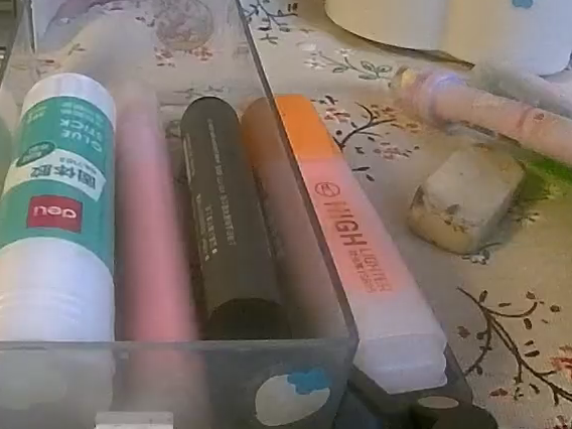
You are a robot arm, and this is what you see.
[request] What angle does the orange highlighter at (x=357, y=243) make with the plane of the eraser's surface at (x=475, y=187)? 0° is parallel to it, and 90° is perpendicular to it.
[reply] 2°
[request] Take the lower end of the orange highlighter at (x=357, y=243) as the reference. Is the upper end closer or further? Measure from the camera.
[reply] Further
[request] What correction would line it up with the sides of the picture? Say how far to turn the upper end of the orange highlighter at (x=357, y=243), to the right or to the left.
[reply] Turn it 24° right
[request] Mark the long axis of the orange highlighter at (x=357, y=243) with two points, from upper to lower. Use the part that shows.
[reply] (x=286, y=92) and (x=422, y=395)
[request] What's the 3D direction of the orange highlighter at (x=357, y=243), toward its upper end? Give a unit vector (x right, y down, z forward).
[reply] x=-0.22, y=-0.60, z=0.77
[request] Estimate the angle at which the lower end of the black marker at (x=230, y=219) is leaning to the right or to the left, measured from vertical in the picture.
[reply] 8° right
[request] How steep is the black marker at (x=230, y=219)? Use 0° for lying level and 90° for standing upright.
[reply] 1°
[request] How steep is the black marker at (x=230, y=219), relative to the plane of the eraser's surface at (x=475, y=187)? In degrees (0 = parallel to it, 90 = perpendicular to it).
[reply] 3°
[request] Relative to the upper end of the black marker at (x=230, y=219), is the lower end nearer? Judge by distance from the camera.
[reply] Yep
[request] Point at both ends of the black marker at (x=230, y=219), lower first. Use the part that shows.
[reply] (x=245, y=344) and (x=213, y=96)
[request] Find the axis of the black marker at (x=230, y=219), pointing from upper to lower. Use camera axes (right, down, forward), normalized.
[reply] x=0.14, y=0.59, z=-0.80
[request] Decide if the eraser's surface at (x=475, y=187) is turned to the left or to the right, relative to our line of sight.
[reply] Right
